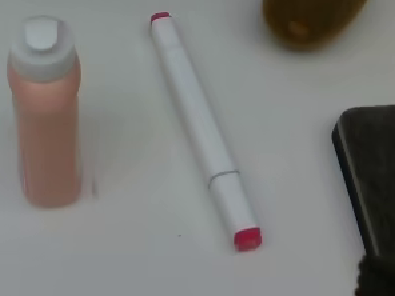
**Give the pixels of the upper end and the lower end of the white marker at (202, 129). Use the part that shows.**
(157, 13) and (250, 250)

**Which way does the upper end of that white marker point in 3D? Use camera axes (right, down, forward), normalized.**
x=-0.31, y=-0.82, z=0.48

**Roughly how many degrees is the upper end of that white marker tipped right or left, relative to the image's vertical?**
left by 22 degrees

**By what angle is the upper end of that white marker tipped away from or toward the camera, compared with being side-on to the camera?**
away by 30 degrees

